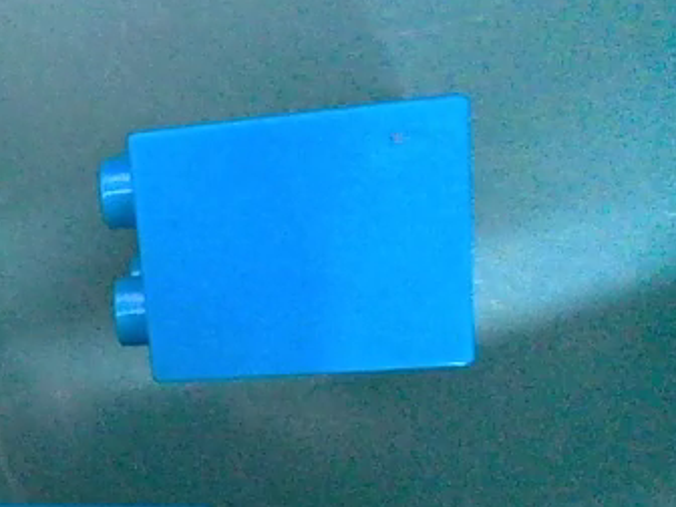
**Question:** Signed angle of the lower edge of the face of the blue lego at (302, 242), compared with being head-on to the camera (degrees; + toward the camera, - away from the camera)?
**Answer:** -9

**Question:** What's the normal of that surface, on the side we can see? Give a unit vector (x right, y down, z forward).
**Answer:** [0.13, 0.16, -0.98]

